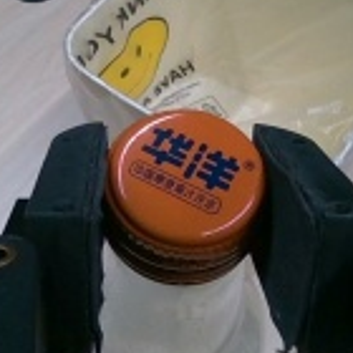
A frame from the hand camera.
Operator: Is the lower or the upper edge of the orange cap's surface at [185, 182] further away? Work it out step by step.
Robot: Normal (right, down, forward): (0.08, -0.54, -0.84)
Result: upper
